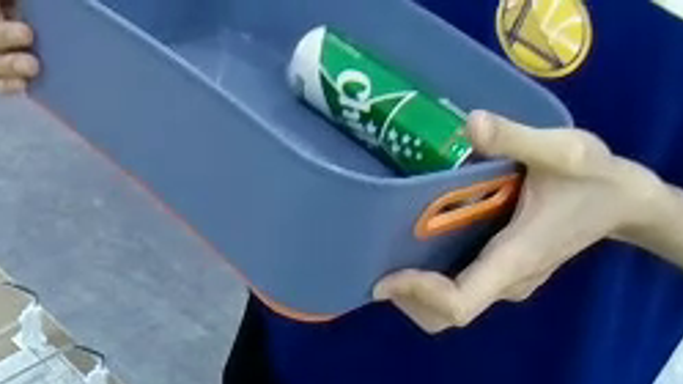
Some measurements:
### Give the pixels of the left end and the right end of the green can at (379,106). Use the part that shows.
(294,51) and (462,164)

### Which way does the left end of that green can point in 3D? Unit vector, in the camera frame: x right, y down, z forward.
x=-0.68, y=-0.52, z=0.51

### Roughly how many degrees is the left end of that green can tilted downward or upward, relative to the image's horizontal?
34 deg up

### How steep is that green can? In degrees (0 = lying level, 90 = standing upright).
3 deg

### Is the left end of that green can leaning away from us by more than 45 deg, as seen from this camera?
no

